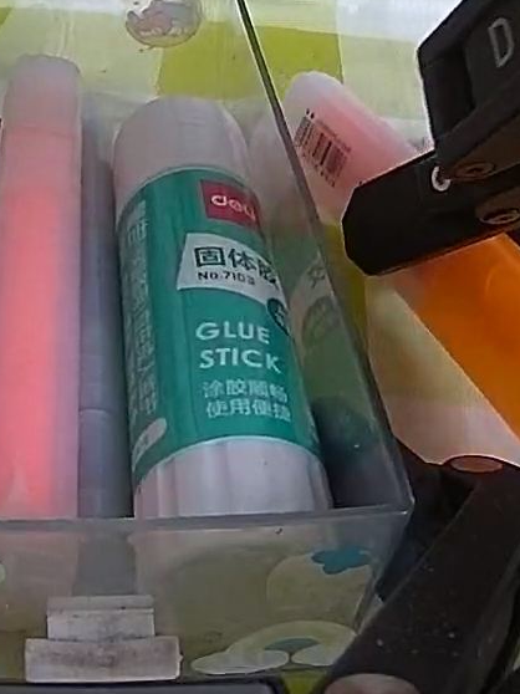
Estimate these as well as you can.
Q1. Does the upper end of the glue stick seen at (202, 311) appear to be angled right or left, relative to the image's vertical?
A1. left

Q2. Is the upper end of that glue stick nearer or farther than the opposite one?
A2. farther

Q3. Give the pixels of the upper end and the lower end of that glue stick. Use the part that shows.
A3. (164, 97) and (238, 525)

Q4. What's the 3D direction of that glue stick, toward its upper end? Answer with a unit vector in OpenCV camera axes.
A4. x=-0.16, y=-0.69, z=0.70

